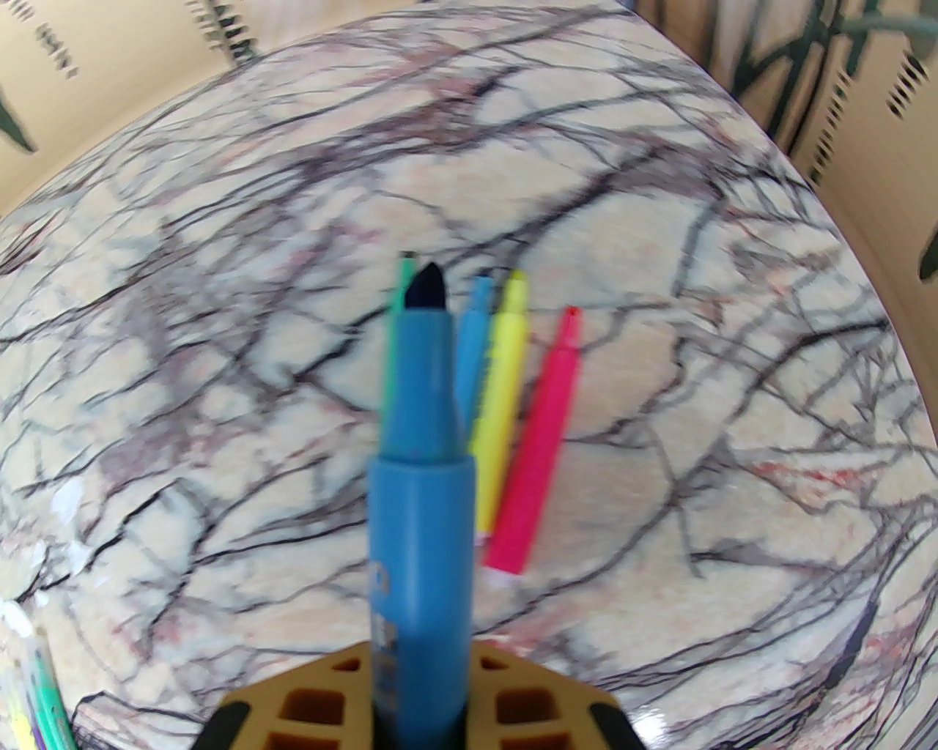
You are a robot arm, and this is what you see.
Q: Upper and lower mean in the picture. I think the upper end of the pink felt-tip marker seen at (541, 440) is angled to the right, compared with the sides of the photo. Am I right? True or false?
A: true
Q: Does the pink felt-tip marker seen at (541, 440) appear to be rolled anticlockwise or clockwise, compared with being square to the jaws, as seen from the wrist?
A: clockwise
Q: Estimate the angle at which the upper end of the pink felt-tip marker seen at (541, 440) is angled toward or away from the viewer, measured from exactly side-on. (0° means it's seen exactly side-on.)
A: 16 degrees away from the viewer
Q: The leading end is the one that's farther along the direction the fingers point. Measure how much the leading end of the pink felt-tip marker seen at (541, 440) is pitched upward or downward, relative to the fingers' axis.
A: 44 degrees upward
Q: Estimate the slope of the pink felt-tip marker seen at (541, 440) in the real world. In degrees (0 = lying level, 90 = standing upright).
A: 1 degree
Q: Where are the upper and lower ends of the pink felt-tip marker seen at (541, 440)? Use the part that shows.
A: (574, 307) and (500, 571)
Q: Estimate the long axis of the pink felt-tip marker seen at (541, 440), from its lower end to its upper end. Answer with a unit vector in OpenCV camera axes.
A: [0.29, -0.89, 0.34]
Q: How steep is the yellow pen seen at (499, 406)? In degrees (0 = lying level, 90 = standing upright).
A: 0 degrees
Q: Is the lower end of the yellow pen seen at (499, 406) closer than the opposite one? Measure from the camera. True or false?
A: true
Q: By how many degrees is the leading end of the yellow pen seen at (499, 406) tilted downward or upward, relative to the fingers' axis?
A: 43 degrees upward
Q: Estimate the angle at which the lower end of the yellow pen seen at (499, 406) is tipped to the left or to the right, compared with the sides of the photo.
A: 8 degrees to the left
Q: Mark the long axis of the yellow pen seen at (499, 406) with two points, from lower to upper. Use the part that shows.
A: (478, 541) and (515, 270)
